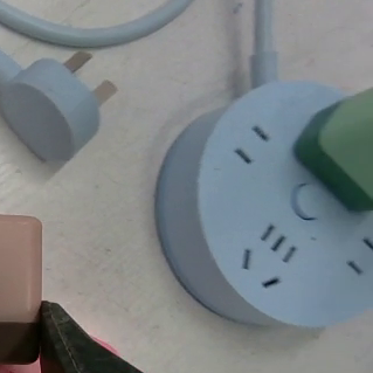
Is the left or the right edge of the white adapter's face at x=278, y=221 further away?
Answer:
right
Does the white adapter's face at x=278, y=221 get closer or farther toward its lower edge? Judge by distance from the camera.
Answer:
closer
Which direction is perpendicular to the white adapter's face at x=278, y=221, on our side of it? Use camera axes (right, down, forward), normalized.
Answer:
x=0.54, y=-0.20, z=-0.82
